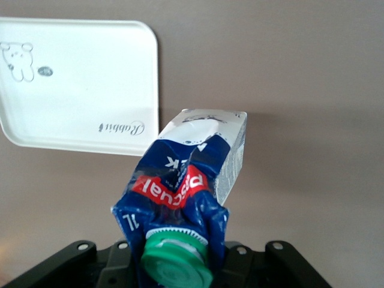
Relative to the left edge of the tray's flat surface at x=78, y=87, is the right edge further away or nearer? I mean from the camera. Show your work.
Normal (right, down, forward): [-0.14, 0.37, -0.92]
Result: nearer
